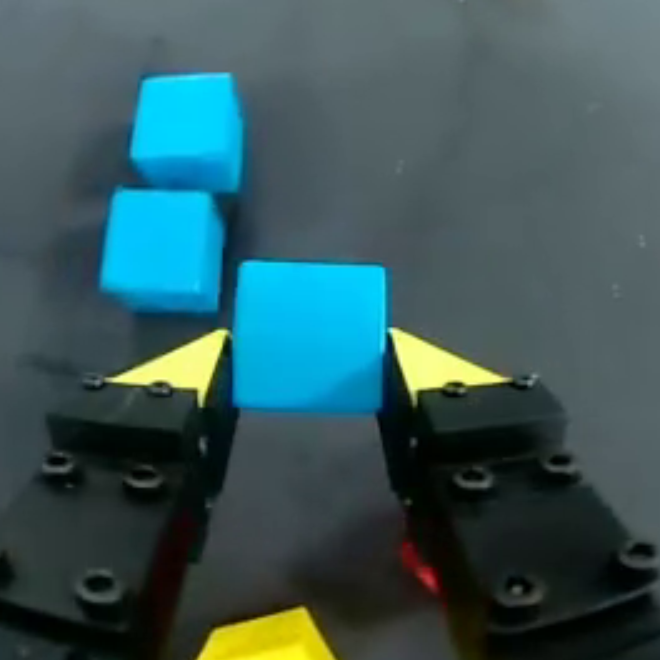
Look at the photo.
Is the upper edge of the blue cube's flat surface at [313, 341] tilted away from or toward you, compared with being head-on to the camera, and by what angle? Away from me by 4 deg
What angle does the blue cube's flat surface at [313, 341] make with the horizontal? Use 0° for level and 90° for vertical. 3 deg
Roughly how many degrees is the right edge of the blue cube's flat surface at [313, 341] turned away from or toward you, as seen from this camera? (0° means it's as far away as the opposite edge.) Away from me by 1 deg
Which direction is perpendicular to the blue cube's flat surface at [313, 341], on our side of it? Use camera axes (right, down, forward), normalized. [0.04, -0.09, -1.00]
